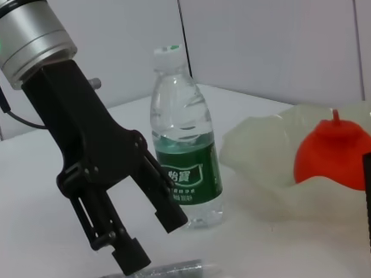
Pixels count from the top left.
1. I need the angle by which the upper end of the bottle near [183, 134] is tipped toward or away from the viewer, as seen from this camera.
12° toward
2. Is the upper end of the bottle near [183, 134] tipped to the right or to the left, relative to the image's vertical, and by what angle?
14° left
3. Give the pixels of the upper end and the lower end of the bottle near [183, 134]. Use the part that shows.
[162, 47] and [206, 227]
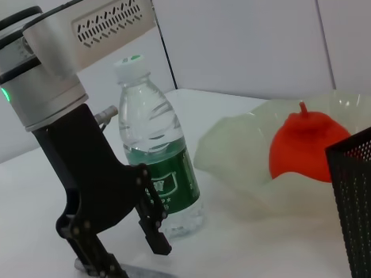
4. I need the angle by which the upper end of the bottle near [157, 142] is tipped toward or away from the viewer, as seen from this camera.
12° toward
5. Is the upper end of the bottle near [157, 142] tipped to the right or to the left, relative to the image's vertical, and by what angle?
22° left
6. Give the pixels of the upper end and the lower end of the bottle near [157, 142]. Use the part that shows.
[124, 58] and [193, 232]
